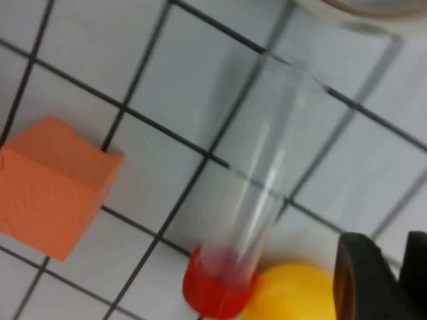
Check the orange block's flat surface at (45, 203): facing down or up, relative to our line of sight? Down.
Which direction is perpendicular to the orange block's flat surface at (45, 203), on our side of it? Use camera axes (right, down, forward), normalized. (-0.06, 0.35, -0.94)
